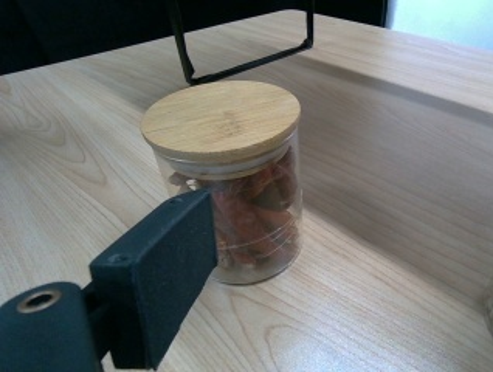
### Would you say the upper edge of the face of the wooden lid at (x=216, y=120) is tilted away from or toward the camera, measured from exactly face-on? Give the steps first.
Normal (right, down, forward): (-0.14, -0.77, -0.62)
Result: away from the camera

